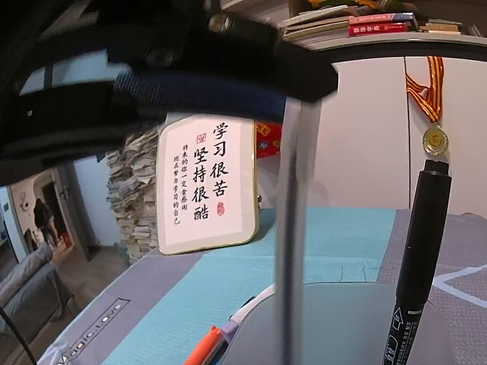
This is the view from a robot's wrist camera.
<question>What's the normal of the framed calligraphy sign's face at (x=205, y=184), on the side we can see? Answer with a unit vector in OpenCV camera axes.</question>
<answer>x=-0.41, y=-0.20, z=-0.89</answer>
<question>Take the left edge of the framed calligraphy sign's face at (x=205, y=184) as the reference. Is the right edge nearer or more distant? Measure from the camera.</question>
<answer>Nearer.</answer>
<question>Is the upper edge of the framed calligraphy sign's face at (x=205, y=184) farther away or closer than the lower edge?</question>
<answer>Farther away.</answer>
